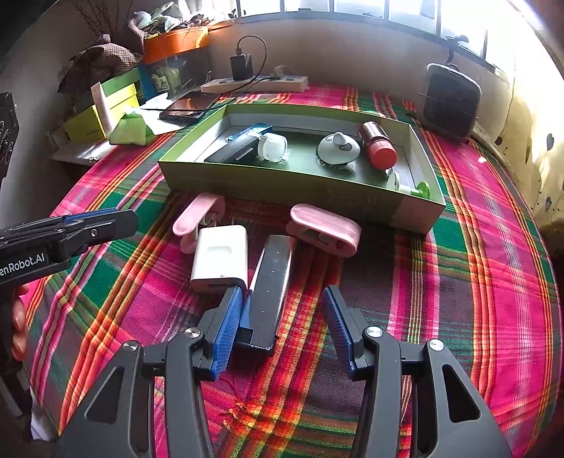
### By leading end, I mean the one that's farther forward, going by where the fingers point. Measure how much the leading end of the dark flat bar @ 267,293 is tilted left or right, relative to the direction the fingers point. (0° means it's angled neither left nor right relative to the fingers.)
Right by 11°.

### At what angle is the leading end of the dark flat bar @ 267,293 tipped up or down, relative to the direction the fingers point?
Up by 35°.

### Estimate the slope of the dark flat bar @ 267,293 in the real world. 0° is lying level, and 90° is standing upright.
3°.

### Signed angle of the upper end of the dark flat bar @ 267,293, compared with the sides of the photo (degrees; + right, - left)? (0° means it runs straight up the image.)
12

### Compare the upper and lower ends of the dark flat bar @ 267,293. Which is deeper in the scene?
Upper.

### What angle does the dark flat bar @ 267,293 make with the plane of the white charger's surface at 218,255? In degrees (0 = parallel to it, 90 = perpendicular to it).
1°.

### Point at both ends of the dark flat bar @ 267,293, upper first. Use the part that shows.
280,234 and 255,352

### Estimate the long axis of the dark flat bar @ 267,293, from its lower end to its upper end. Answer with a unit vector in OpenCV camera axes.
x=0.15, y=-0.74, z=0.66

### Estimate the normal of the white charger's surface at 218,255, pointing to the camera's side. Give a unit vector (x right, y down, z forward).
x=-0.01, y=-0.66, z=-0.75

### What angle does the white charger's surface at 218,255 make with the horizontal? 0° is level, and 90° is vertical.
2°.

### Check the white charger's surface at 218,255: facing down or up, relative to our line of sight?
Up.

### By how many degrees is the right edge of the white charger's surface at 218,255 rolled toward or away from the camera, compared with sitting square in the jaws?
Toward by 1°.

